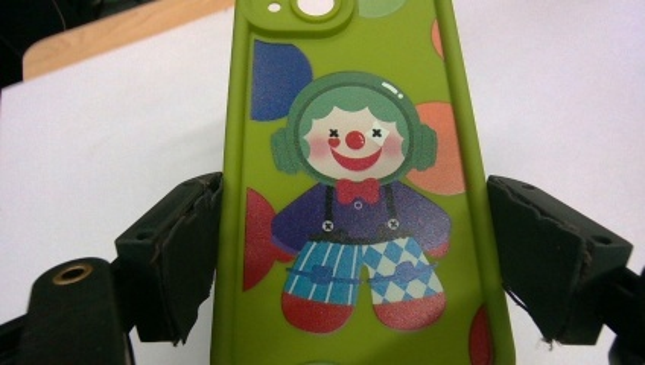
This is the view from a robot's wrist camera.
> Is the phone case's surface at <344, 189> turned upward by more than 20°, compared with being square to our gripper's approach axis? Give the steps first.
Normal (right, down, forward): [0.02, -0.29, -0.96]
Fingers: [0.00, -0.30, 0.95]
Result: yep
